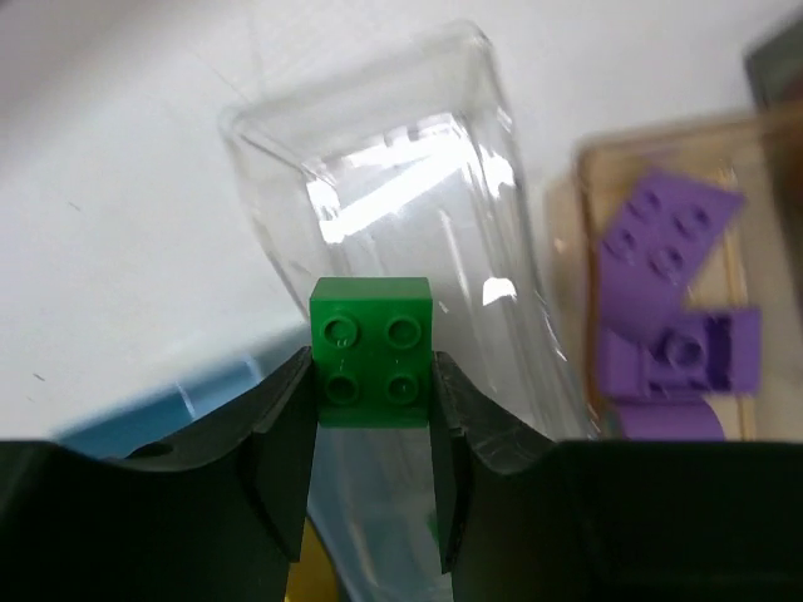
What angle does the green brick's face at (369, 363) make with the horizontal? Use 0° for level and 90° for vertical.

15°

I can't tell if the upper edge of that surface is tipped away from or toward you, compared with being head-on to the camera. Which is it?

Toward

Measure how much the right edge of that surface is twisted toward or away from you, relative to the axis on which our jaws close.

0°

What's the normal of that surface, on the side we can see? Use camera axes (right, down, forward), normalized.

x=0.01, y=0.32, z=-0.95

